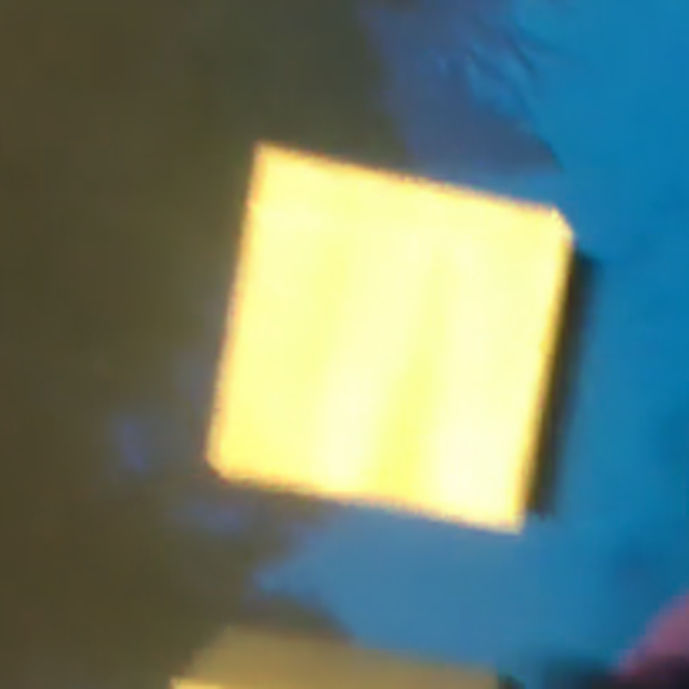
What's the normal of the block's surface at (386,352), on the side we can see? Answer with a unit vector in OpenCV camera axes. [-0.09, -0.02, -1.00]
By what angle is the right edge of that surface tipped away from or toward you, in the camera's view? toward by 4 degrees
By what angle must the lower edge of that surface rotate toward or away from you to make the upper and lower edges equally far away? turn it away from me by 1 degree
